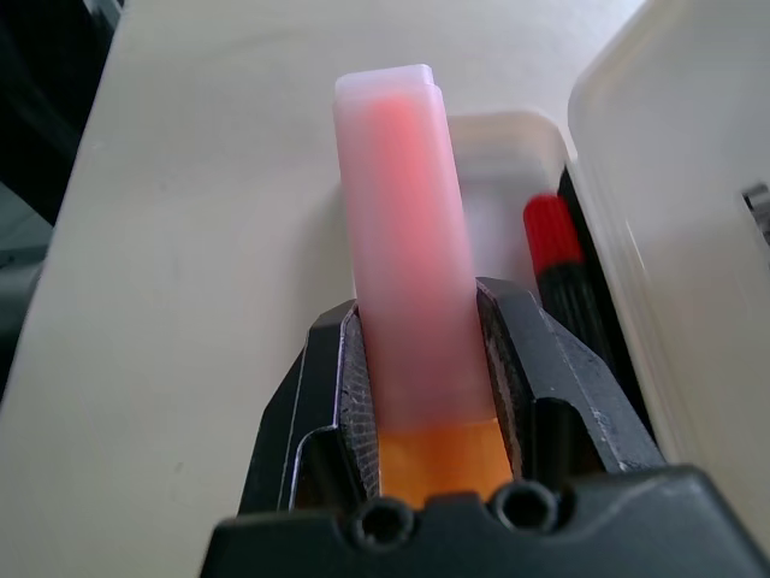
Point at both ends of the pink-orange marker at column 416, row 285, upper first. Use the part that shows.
column 387, row 68 and column 445, row 502
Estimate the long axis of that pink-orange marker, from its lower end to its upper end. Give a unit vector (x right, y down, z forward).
x=-0.12, y=-0.98, z=0.13
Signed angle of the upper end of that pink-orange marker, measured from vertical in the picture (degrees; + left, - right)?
8
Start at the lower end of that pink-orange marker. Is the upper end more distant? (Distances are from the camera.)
Yes.
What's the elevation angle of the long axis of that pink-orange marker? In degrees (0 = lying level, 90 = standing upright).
20 degrees.
